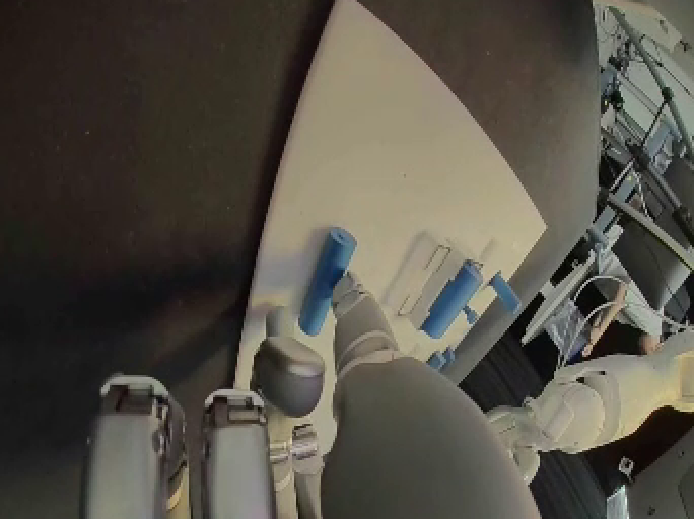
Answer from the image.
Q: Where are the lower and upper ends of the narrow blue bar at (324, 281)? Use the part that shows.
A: (305, 332) and (344, 231)
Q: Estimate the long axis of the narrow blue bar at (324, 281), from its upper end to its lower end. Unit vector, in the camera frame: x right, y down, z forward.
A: (-0.42, 0.80, 0.43)
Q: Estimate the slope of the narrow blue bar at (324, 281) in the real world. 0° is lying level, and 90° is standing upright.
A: 0°
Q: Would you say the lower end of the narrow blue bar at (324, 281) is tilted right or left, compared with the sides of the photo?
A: left
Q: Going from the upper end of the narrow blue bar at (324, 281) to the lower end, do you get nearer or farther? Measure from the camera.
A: farther
